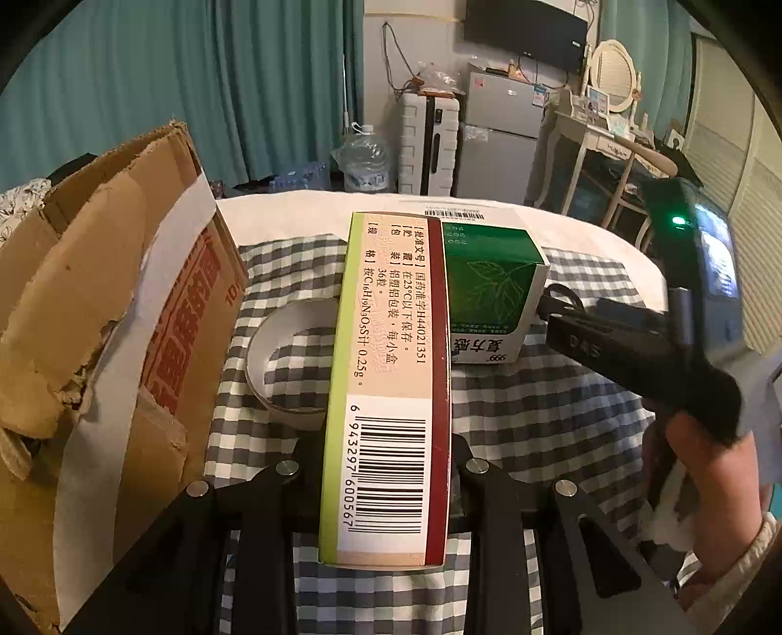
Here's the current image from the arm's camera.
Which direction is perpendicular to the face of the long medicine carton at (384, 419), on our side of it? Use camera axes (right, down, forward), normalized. [0.04, -0.43, -0.90]
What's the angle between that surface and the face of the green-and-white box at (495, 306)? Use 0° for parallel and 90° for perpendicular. 66 degrees
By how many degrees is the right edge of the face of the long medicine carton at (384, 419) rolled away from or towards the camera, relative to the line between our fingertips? 0 degrees
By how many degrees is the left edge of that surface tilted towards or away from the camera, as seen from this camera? Towards the camera by 2 degrees
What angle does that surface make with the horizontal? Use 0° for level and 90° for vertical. 13 degrees
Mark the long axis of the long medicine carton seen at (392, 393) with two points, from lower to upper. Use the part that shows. (381, 571) and (398, 212)
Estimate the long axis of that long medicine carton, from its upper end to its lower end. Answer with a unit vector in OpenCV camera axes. [-0.04, 0.90, -0.43]
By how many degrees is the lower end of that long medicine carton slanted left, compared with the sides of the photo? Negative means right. 3
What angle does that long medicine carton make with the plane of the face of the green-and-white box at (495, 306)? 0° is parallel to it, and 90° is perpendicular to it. 66 degrees
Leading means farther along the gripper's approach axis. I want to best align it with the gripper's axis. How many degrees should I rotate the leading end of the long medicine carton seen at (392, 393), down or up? Turn it down by 53 degrees
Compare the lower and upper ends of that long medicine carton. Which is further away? The upper end
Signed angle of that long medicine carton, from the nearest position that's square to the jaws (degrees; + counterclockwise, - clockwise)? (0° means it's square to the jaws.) -4
